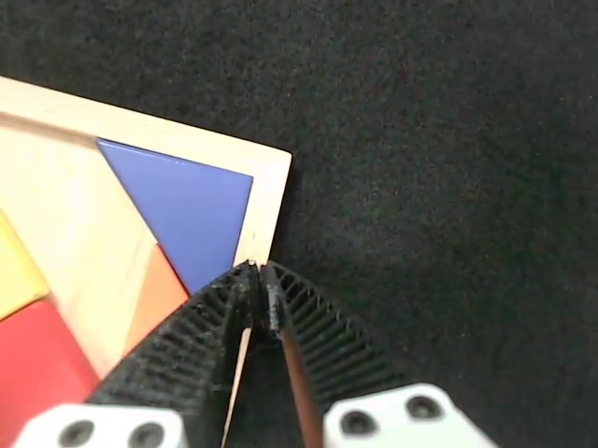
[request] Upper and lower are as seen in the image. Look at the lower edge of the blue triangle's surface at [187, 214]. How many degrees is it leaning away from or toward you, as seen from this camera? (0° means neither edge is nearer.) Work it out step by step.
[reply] Normal (right, down, forward): (0.10, -0.01, -1.00)
Result: 2 degrees toward me
